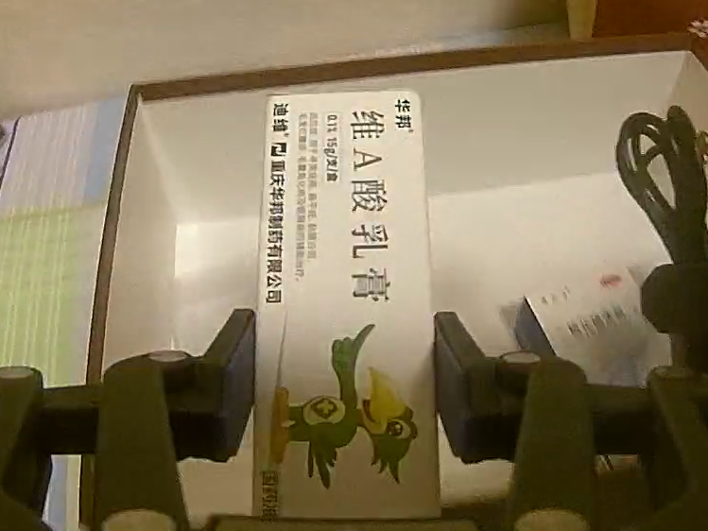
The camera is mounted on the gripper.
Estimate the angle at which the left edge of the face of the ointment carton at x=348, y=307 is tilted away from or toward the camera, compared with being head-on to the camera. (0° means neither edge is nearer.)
0 degrees.

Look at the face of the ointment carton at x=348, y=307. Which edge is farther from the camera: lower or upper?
The upper edge.

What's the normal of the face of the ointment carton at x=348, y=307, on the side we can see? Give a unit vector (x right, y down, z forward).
(0.00, -0.35, -0.94)

